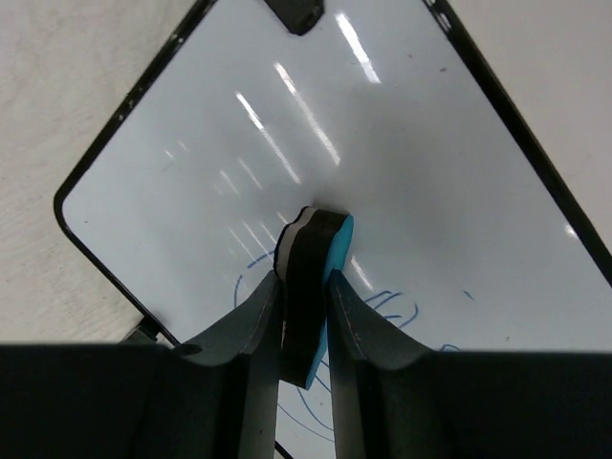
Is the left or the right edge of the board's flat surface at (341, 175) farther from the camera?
left

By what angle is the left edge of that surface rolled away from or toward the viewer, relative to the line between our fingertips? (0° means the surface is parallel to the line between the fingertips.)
16 degrees away

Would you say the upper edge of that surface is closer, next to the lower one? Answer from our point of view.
yes

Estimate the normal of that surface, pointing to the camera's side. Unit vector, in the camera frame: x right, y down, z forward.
[-0.28, 0.44, -0.85]

